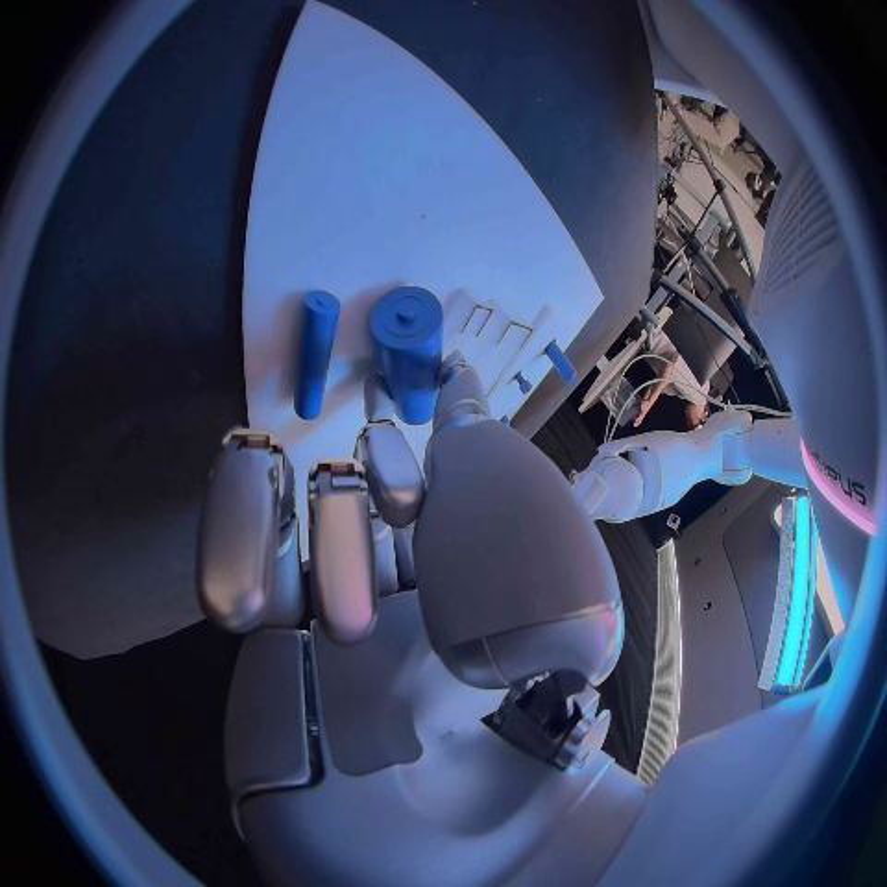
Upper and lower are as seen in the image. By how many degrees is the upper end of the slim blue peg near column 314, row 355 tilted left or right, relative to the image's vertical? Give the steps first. Ends: upper column 324, row 291; lower column 308, row 419
Result: 7° right.
